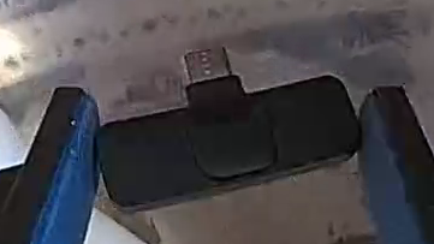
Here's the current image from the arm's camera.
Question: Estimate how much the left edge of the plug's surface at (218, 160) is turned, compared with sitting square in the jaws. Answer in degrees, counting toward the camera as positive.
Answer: 0

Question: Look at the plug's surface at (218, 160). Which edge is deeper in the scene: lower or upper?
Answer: the upper edge

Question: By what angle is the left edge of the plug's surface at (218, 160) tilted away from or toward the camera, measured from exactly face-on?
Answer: 0°

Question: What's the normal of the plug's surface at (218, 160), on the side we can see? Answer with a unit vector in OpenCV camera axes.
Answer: (0.01, -0.43, -0.90)

